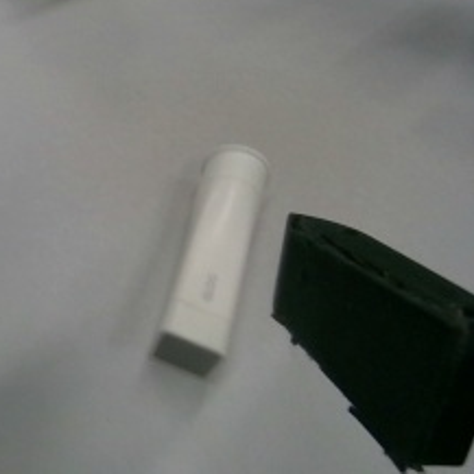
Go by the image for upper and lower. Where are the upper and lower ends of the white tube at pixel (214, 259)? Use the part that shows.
(242, 148) and (185, 370)

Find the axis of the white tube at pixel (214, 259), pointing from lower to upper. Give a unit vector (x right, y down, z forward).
[0.16, -0.73, 0.67]

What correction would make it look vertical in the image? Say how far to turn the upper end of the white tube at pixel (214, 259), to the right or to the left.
Turn it 14° to the left

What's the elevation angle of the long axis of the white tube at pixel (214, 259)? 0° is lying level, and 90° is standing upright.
3°

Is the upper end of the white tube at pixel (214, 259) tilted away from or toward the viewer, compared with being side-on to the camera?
Away from the viewer

